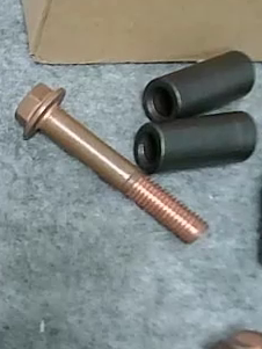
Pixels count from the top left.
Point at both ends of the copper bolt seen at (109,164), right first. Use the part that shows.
(201,235) and (24,97)
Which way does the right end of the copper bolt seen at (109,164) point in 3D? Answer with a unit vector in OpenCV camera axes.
(0.76, 0.65, -0.02)
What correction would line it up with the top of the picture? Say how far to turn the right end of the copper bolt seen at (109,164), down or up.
turn it up by 38 degrees
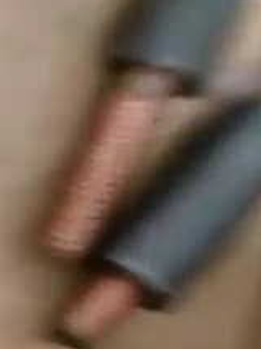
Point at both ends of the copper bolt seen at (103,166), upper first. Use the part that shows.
(152,67) and (58,257)
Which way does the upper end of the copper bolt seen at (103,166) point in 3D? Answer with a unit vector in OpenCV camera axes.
(0.40, -0.91, 0.09)
